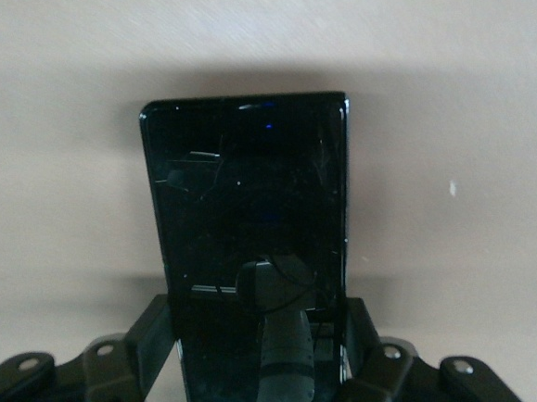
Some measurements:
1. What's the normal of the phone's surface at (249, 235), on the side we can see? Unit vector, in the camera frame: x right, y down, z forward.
x=-0.08, y=0.34, z=-0.94
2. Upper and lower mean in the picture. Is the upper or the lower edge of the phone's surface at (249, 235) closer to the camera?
Upper.
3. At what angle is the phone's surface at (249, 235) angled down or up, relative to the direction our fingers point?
Down by 10 degrees.
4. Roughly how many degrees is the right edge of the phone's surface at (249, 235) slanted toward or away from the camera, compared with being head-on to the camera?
Toward by 8 degrees.
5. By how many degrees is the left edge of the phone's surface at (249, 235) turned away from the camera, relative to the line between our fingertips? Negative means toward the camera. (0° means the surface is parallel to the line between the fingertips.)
2
